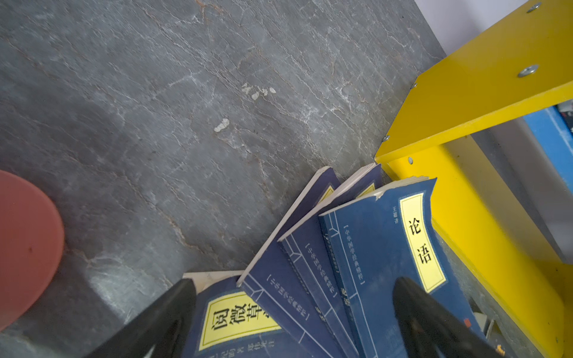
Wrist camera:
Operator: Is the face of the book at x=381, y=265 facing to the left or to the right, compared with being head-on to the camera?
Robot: Right.
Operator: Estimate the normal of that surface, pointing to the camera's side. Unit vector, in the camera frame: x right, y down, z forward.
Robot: [0.38, -0.16, -0.91]
